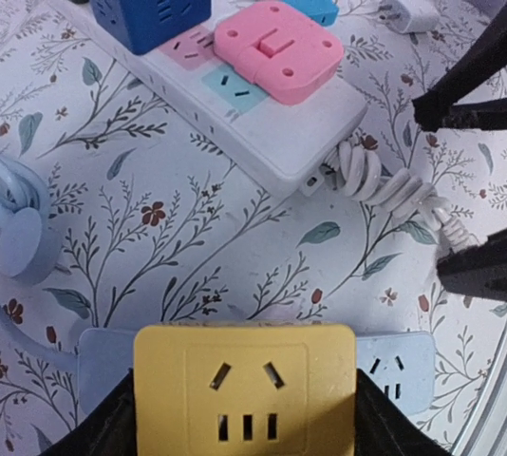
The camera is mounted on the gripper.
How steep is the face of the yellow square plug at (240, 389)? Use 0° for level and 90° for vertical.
2°
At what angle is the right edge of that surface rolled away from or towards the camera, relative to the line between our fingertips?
Away from the camera by 3°
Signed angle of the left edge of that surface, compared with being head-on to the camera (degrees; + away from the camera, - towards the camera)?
-2
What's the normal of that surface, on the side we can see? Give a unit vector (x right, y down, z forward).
(0.08, -0.26, -0.96)
